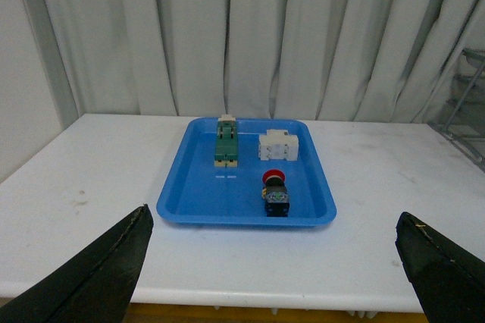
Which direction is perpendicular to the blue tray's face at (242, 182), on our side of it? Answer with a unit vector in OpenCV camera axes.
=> x=0.00, y=-0.82, z=-0.57
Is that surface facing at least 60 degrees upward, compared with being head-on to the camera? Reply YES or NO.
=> NO
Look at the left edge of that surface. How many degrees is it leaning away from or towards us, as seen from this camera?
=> 0 degrees.
